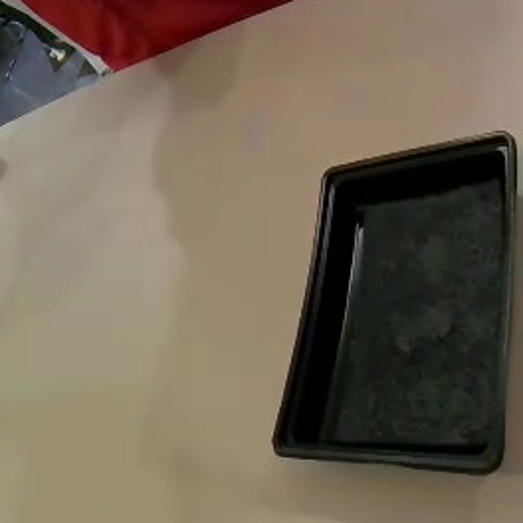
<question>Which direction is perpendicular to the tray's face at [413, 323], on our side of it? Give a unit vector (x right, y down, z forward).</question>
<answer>(-0.60, -0.49, -0.63)</answer>
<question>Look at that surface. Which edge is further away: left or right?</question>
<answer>Left.</answer>
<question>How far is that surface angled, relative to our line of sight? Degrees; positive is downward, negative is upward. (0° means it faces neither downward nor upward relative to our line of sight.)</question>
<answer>-31</answer>
